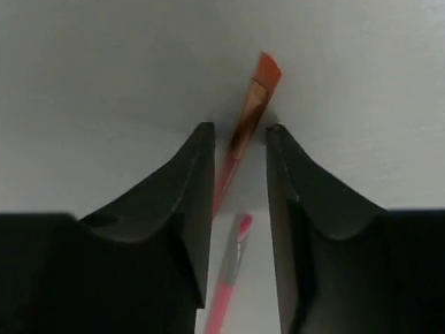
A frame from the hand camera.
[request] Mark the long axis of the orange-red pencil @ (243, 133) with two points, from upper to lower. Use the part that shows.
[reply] (275, 56) and (210, 214)
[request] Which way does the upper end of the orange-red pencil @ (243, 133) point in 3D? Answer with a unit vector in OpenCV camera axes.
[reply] [0.27, -0.68, -0.68]
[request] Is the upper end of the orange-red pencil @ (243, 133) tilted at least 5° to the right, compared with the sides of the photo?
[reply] yep
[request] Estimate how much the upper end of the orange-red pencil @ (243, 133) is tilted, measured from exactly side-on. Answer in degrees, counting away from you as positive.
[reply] -40
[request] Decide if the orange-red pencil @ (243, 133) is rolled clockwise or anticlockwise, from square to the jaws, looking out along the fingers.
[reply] clockwise
